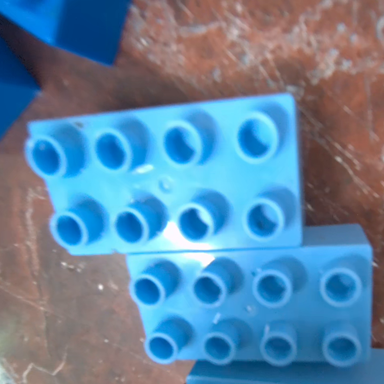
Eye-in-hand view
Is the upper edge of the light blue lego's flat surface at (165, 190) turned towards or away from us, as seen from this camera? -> Towards.
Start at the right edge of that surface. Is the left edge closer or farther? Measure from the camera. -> Farther.
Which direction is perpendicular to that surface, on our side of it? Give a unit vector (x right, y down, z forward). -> [-0.42, 0.16, -0.89]
